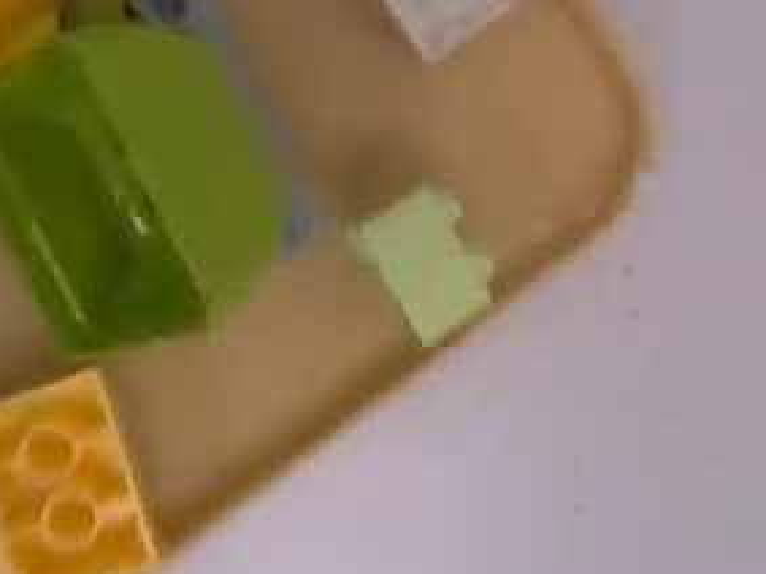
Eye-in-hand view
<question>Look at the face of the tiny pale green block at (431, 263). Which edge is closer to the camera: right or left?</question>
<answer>left</answer>
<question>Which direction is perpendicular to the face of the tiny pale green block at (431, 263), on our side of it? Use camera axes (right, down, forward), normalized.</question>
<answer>(0.18, 0.13, -0.98)</answer>
